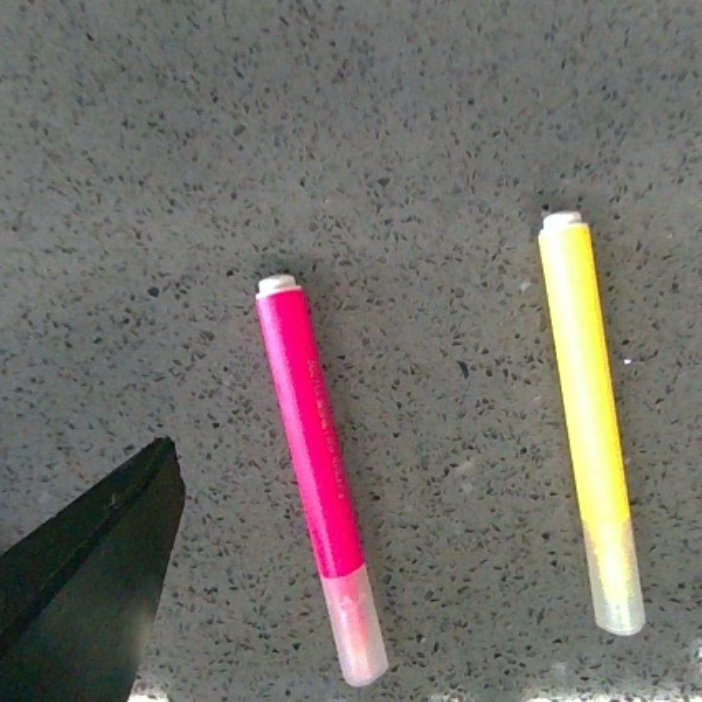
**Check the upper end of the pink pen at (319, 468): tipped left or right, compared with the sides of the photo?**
Left.

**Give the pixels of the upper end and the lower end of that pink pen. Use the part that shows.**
(277, 275) and (367, 684)

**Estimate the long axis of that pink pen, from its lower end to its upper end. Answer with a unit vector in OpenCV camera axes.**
[-0.22, -0.98, -0.03]

